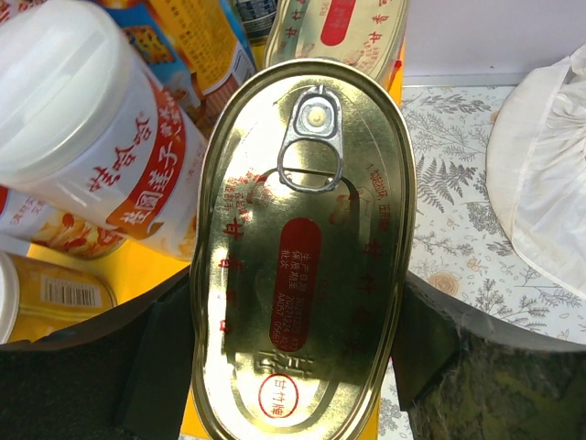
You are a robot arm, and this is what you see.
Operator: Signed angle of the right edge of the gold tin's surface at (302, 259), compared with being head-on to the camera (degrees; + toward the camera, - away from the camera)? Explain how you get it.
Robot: Normal (right, down, forward): x=-0.12, y=0.03, z=-0.99
Result: 5
